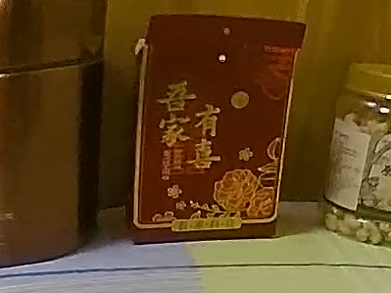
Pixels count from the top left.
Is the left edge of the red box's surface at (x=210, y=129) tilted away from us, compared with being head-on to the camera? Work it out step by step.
Normal (right, down, forward): x=0.18, y=0.21, z=-0.96
Result: no
